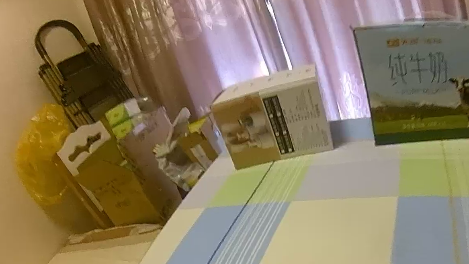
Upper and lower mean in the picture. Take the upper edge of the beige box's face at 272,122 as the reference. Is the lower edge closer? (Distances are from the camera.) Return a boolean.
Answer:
false
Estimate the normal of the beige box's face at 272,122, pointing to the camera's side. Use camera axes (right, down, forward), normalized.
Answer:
(-0.21, 0.39, -0.90)
